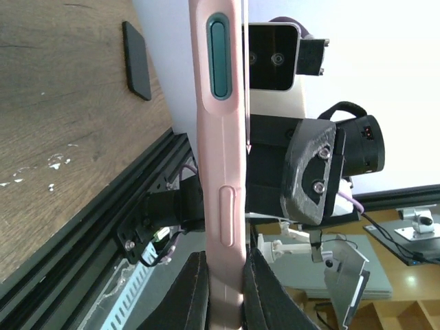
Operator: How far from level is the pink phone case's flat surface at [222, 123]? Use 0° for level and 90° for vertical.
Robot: 81°
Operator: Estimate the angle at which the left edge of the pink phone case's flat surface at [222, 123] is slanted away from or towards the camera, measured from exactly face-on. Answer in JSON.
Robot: {"direction": "away", "degrees": 3}
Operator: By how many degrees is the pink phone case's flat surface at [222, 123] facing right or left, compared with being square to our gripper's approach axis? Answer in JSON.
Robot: {"direction": "left", "degrees": 2}
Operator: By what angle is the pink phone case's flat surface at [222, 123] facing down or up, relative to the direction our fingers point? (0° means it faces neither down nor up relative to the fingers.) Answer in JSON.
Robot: {"direction": "up", "degrees": 12}
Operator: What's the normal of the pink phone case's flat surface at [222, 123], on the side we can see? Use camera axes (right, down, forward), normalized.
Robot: (-0.05, 0.21, -0.98)
